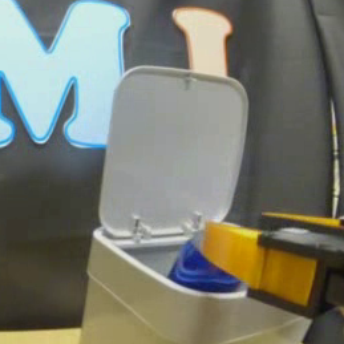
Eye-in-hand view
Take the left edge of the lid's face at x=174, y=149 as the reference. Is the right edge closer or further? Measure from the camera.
Further.
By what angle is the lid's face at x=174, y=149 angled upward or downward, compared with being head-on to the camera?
Downward by 12°.
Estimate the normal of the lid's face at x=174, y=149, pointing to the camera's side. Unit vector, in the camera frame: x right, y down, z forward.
(0.56, 0.22, -0.80)
